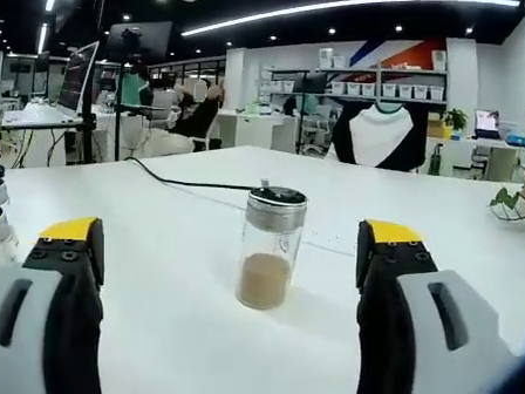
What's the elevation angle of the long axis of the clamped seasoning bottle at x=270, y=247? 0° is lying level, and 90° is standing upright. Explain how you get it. Ends: upper x=281, y=184; lower x=256, y=308
Axis, lower to upper (right, down, forward): x=0.13, y=-0.94, z=-0.33
Up: x=0.09, y=-0.93, z=-0.35
Result: 87°
